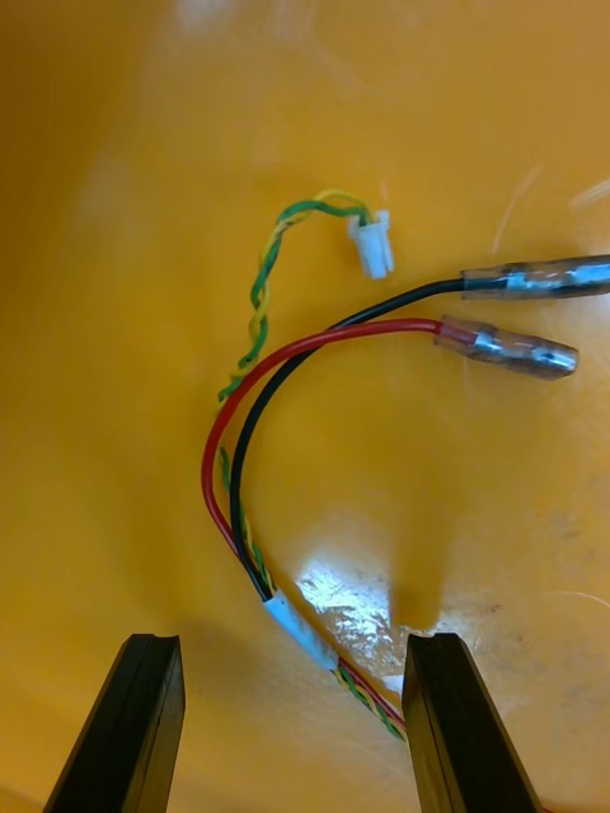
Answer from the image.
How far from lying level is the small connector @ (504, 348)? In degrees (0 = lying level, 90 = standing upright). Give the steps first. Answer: Ends: right (575, 368); left (438, 329)
Axis, left to right (right, down, forward): [0.96, 0.28, -0.04]
Up: [-0.02, 0.39, -0.92]
Result: 7°
